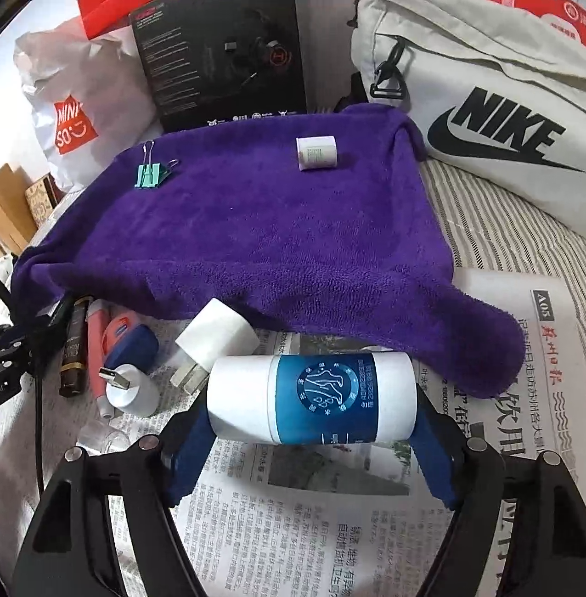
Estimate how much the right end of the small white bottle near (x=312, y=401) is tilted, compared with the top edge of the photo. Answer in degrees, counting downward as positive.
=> -1
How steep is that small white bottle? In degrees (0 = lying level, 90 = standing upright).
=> 2°
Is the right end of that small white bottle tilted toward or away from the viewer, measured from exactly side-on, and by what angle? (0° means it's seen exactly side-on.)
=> 4° toward the viewer
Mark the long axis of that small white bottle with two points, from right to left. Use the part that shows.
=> (x=416, y=396) and (x=207, y=398)
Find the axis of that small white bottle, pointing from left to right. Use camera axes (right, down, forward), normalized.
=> (0.99, -0.04, -0.13)
